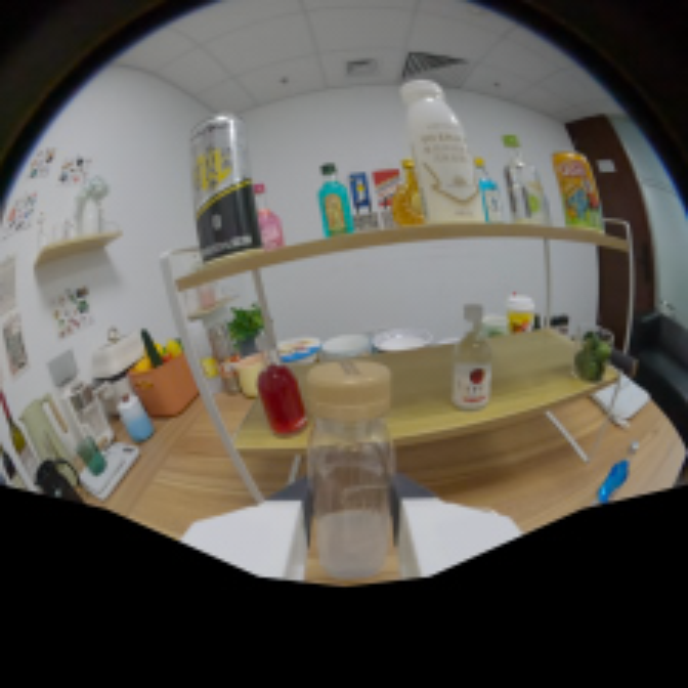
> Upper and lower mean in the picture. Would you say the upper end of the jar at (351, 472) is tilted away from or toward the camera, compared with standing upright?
away
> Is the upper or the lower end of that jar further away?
lower
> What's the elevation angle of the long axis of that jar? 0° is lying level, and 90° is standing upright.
76 degrees
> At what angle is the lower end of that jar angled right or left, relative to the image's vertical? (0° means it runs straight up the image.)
2 degrees right
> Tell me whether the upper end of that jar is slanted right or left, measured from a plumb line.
right
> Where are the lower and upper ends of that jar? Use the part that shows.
(355, 578) and (347, 361)
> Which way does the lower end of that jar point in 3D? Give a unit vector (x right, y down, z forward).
x=0.04, y=0.99, z=0.14
